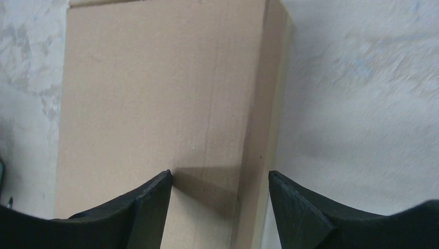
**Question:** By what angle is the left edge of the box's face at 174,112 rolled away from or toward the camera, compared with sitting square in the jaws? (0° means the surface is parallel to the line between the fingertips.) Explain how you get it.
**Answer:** Normal (right, down, forward): (-0.43, 0.00, -0.90)
Line between the fingertips: (1.00, 0.00, -0.02)
Result: 25° away from the camera

